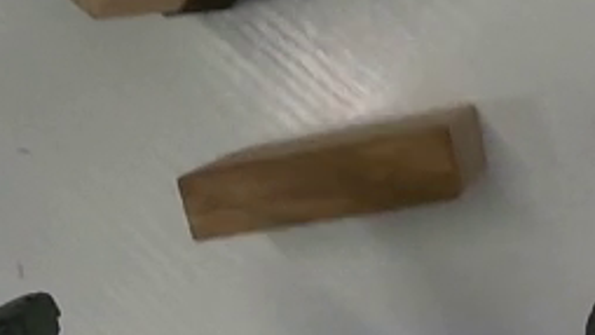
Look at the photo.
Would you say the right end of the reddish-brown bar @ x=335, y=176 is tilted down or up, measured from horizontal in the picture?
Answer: Up.
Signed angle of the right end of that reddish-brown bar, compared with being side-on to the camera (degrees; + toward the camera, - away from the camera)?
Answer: 19
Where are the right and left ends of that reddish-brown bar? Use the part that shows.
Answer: x=487, y=146 and x=182, y=207
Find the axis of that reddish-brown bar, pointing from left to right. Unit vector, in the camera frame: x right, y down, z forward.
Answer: [0.92, -0.19, -0.35]
